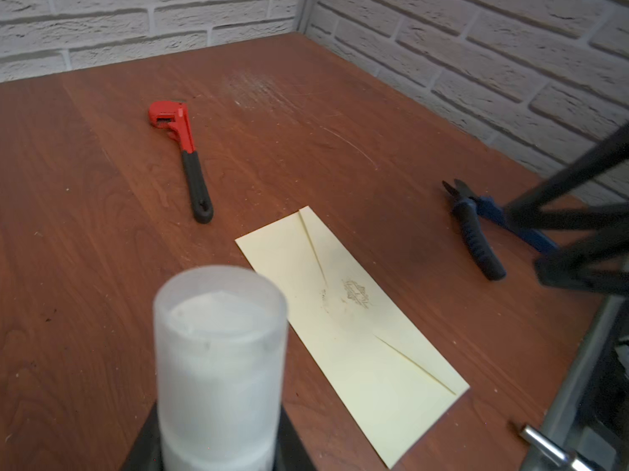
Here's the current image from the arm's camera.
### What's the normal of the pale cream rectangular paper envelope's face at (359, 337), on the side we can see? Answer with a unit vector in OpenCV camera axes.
x=0.37, y=-0.60, z=-0.71

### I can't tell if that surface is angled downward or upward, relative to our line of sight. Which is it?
up

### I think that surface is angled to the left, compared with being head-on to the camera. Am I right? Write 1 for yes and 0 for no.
0

